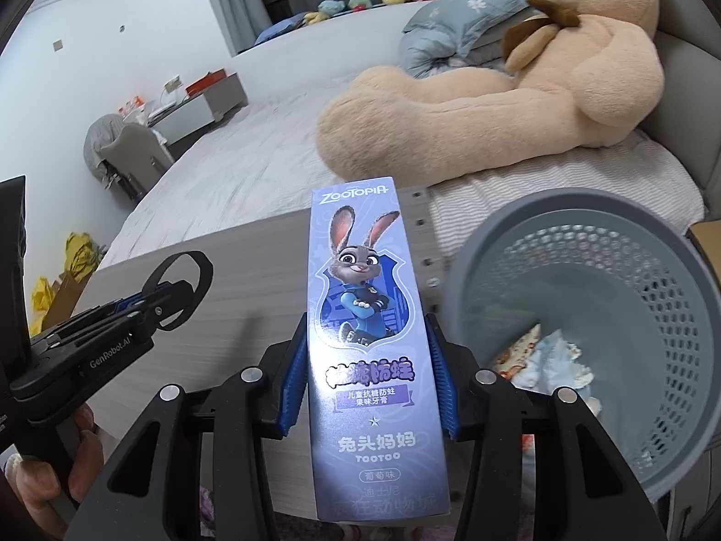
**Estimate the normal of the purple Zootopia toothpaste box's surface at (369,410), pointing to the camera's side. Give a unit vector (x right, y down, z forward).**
(-0.09, -0.55, -0.83)

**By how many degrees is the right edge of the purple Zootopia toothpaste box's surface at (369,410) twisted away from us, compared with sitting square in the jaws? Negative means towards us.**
-4

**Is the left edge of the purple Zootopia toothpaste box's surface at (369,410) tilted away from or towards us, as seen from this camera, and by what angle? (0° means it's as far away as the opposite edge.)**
4° away

